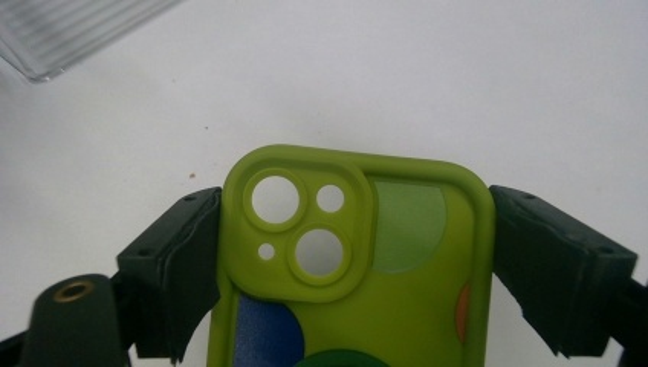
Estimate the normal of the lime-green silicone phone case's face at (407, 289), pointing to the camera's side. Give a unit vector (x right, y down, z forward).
(0.00, 0.02, -1.00)
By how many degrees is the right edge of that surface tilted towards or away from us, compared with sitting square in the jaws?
1° towards
